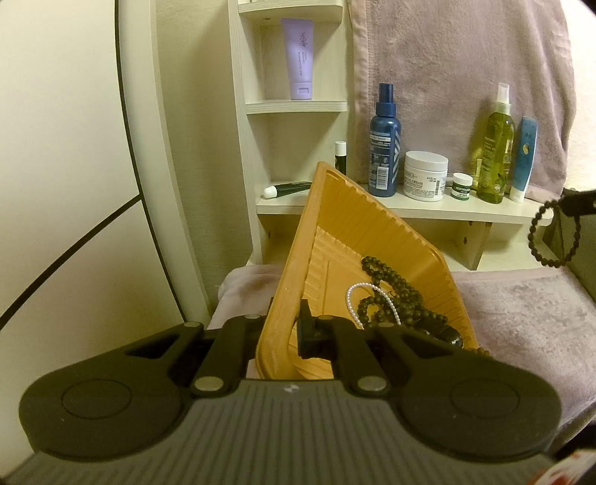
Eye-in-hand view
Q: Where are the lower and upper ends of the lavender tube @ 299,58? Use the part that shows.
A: 301,99 and 298,17
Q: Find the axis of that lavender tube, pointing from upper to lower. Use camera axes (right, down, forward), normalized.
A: (0.02, 0.89, 0.46)
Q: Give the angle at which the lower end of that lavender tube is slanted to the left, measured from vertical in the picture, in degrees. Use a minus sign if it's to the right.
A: -2
